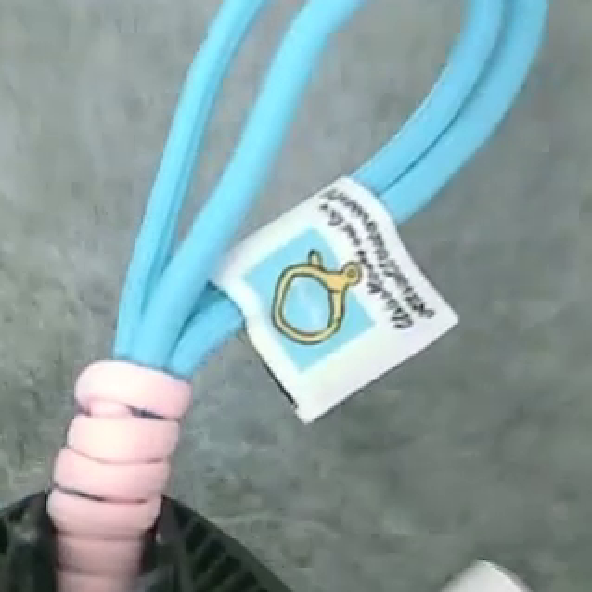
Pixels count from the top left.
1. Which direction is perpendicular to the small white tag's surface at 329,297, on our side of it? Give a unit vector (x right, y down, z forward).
x=0.04, y=-0.10, z=-0.99
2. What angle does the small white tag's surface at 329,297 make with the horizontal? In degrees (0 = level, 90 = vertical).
10°
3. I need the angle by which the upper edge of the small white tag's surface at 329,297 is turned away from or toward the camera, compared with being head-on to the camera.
away by 5°
